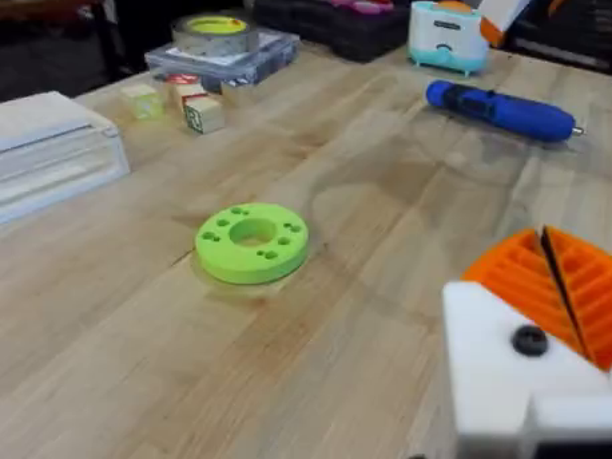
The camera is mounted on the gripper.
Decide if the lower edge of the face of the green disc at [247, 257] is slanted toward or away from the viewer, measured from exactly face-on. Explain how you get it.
Normal (right, down, forward): (-0.04, -0.78, -0.63)
Result: Toward.
